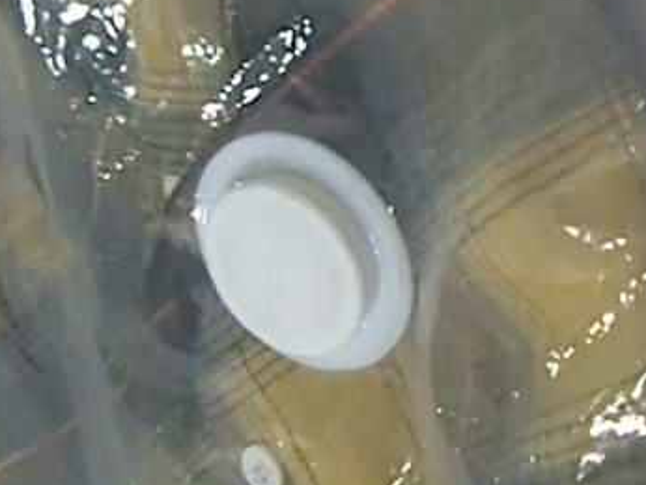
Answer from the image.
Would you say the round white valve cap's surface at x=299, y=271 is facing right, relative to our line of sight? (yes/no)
No

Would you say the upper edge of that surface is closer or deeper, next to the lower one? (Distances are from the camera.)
Closer

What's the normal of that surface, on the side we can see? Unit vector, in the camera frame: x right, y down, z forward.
[-0.61, 0.37, -0.70]

